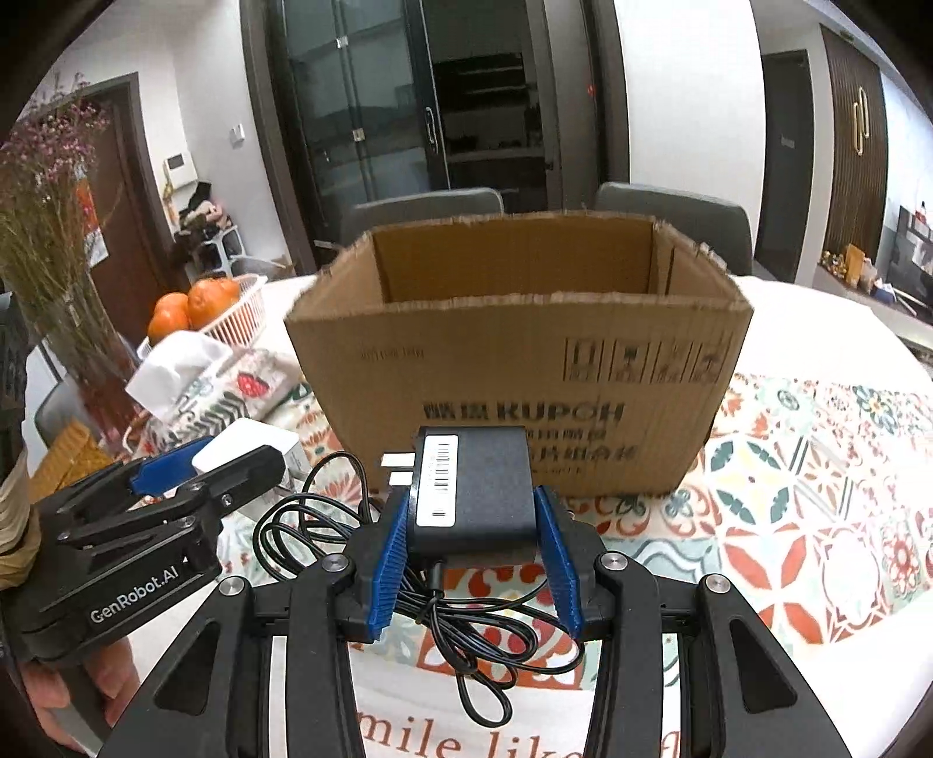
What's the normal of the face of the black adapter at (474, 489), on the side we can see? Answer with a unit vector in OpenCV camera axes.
(-0.02, -0.70, -0.72)
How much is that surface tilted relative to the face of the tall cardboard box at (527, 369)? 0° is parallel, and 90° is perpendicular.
83 deg
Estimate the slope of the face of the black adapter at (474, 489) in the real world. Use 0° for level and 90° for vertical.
9 deg
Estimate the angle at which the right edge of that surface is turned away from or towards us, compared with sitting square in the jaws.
towards by 1 deg
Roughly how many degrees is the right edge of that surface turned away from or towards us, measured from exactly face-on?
towards by 1 deg
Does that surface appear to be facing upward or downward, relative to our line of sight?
up
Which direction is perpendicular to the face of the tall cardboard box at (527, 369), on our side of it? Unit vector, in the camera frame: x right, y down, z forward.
(-0.12, 0.63, -0.77)
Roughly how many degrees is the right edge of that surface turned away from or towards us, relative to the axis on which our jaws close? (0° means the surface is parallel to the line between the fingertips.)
towards by 6 deg
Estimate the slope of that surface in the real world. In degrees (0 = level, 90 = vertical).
90 deg
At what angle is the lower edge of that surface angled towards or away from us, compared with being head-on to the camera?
away by 38 deg
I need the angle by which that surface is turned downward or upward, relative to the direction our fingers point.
down by 28 deg
